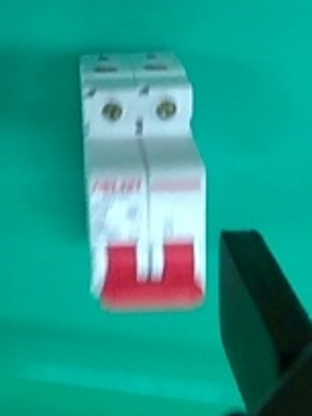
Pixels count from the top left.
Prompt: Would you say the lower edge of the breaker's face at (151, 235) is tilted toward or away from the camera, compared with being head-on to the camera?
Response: away from the camera

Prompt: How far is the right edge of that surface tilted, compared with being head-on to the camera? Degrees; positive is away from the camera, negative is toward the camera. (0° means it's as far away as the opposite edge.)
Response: 6

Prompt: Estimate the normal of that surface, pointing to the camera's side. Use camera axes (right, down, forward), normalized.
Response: [0.10, 0.41, -0.91]

